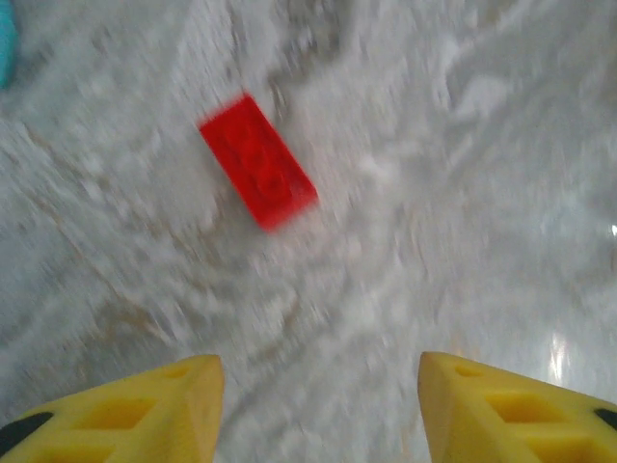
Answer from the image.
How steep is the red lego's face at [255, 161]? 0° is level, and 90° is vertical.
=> 2°
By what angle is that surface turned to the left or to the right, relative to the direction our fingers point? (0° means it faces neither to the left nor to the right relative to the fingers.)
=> to the left by 4°
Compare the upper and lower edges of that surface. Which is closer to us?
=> the lower edge
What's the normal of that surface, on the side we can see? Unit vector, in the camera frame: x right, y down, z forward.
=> [-0.08, -0.25, -0.96]
